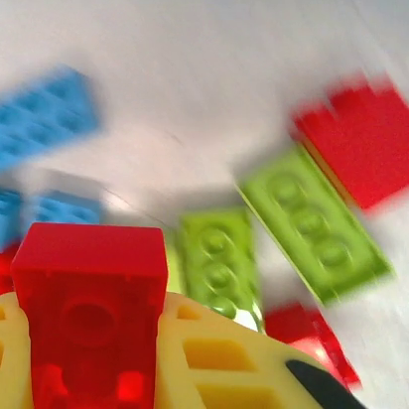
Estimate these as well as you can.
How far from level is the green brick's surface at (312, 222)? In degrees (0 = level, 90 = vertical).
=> 1 deg.
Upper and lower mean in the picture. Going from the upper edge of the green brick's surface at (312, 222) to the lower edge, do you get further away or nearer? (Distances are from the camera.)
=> Further away.
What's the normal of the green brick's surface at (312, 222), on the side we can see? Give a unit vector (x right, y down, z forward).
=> (0.01, 0.19, -0.98)
